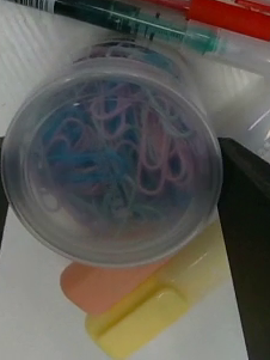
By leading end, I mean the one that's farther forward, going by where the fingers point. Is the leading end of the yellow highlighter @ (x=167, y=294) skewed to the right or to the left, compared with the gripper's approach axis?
Right.

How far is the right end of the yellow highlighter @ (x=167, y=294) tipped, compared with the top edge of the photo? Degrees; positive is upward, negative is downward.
39

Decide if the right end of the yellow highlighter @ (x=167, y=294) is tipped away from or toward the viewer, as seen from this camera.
Toward.

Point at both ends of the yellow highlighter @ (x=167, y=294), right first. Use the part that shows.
(x=233, y=241) and (x=98, y=350)

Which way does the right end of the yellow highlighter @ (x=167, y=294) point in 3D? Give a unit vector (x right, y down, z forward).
[0.72, -0.63, -0.29]

